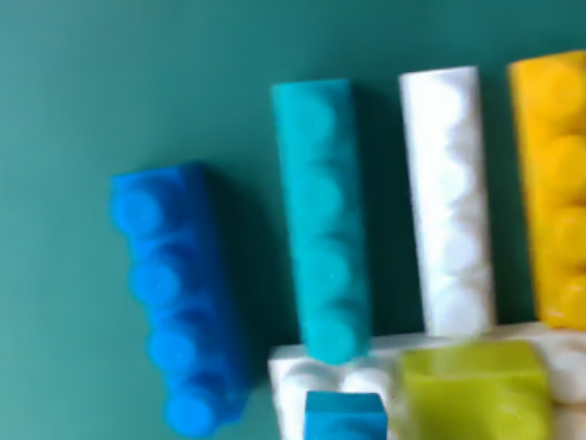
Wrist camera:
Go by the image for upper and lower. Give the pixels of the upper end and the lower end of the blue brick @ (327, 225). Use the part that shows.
(317, 81) and (337, 363)

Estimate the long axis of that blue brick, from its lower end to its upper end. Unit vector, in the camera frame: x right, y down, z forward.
x=-0.08, y=-0.99, z=-0.10

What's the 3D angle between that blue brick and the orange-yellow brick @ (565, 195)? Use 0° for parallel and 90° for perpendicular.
8 degrees

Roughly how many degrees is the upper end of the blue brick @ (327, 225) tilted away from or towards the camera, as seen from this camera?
towards the camera by 7 degrees

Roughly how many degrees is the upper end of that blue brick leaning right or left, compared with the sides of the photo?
left by 4 degrees

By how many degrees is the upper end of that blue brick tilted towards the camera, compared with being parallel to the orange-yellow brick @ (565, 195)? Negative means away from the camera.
-4

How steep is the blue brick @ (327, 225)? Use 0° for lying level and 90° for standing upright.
3 degrees

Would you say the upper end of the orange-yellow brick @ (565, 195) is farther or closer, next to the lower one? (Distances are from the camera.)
closer

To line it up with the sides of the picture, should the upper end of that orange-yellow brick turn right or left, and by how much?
turn it right by 6 degrees

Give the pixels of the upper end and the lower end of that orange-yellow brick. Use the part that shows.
(552, 55) and (579, 330)

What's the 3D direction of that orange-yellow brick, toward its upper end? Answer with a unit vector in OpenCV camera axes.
x=-0.20, y=-0.97, z=-0.16

